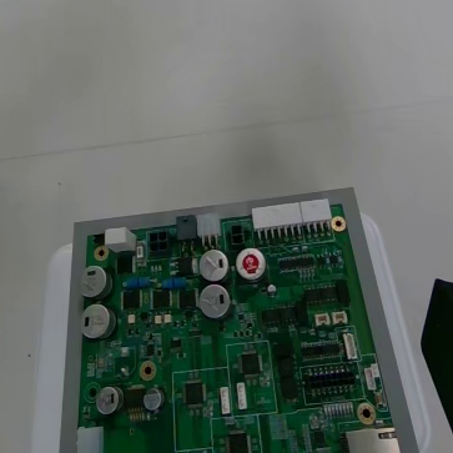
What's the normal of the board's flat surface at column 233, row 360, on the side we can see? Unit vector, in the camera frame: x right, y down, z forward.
x=-0.10, y=-0.20, z=-0.97
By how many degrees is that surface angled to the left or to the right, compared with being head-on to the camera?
5° to the left
